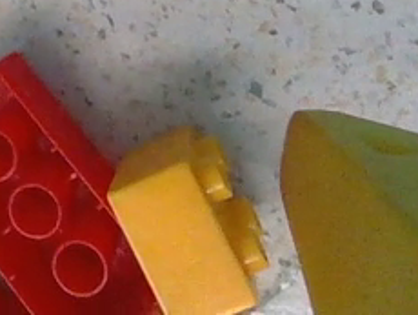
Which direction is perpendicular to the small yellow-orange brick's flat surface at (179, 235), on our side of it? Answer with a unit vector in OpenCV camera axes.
x=-0.01, y=0.30, z=-0.95
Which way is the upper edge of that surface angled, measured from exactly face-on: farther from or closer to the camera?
closer
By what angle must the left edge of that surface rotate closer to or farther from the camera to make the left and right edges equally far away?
turn it closer to the camera by 3°
